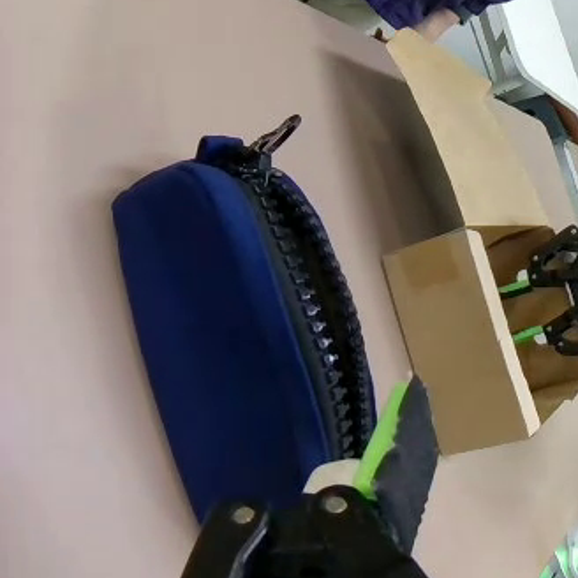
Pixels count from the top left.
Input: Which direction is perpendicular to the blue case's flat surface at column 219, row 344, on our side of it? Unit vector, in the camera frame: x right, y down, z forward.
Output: [-0.44, 0.08, -0.90]
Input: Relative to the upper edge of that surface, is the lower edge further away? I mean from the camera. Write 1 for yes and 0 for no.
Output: 1
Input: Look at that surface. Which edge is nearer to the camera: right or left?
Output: right
